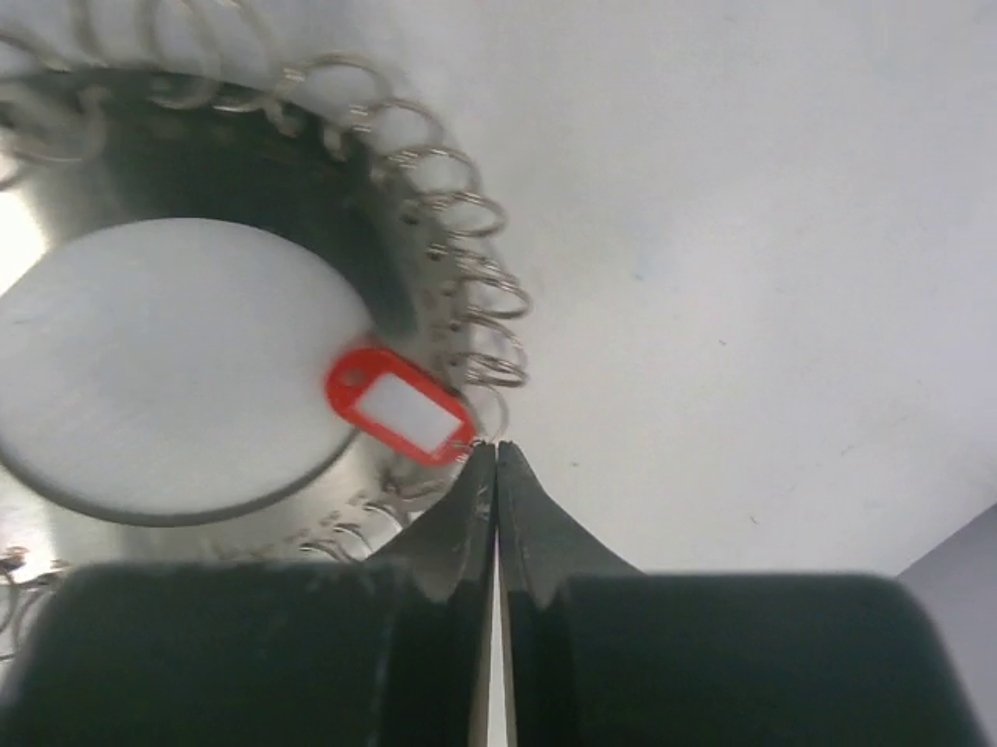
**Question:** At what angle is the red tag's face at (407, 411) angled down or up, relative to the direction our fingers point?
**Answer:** 17 deg up.

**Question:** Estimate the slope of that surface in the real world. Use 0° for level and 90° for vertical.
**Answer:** 4 deg.

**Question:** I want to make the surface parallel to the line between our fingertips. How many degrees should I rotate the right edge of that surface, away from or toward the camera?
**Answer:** Turn it 25 deg toward the camera.

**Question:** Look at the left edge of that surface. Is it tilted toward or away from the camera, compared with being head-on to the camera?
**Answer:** Toward the camera.

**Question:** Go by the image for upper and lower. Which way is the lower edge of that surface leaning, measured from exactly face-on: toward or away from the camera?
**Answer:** Away from the camera.

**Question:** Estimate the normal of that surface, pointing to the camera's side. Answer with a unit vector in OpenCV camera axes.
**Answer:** (0.42, 0.49, -0.76)

